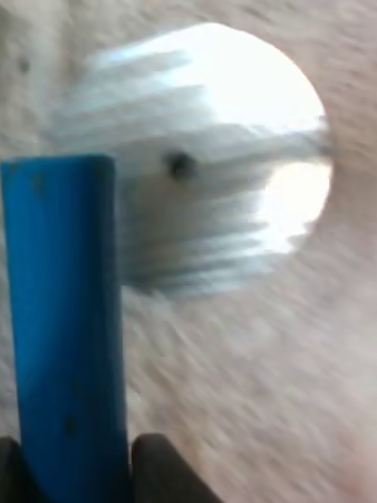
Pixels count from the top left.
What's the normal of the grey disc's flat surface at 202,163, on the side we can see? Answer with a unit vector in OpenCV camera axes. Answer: [-0.03, 0.20, -0.98]
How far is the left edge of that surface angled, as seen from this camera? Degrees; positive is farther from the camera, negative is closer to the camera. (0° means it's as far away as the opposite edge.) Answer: 1
